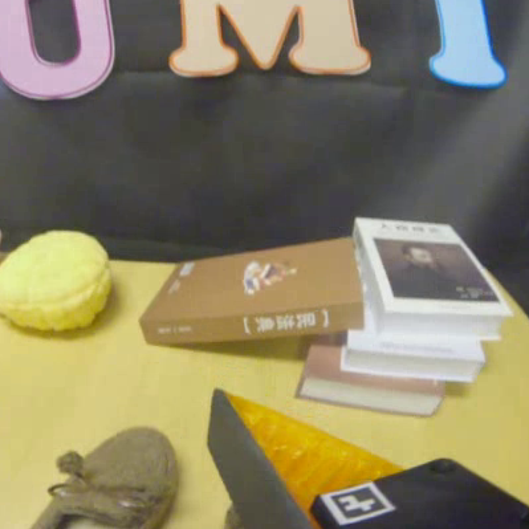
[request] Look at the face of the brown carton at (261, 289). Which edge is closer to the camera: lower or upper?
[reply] The lower edge.
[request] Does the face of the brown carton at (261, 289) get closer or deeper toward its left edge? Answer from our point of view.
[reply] Deeper.
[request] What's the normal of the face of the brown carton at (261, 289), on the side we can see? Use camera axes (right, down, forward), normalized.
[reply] [-0.21, -0.86, -0.46]
